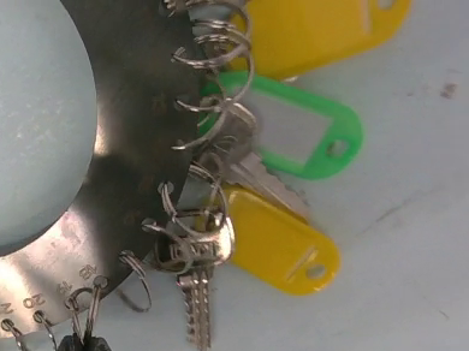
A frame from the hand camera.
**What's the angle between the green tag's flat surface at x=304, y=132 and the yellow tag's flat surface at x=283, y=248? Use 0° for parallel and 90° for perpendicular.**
2 degrees

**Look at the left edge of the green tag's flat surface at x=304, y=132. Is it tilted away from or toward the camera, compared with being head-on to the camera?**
toward

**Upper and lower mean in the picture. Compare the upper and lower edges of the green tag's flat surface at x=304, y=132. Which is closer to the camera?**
upper

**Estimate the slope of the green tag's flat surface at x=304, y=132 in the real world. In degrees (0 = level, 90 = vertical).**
5 degrees

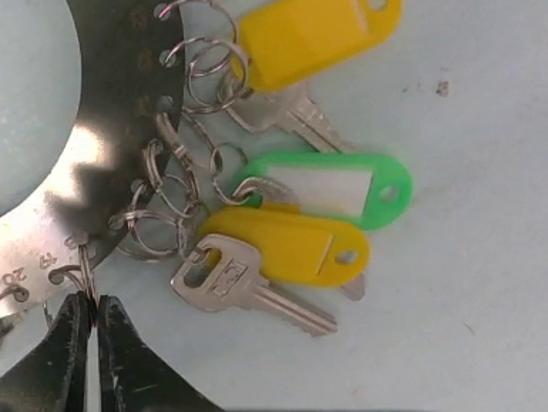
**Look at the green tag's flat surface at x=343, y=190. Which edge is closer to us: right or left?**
left

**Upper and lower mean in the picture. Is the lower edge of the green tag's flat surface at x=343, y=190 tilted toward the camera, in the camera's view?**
no

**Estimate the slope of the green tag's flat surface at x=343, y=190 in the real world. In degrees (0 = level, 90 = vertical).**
9 degrees

